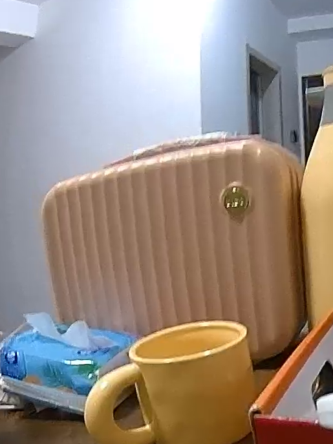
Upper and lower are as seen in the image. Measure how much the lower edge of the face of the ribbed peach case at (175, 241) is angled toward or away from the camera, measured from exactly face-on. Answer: away by 7°
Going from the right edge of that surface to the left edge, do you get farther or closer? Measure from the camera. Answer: farther
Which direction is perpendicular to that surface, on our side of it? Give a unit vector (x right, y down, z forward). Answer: x=-0.45, y=0.08, z=-0.89
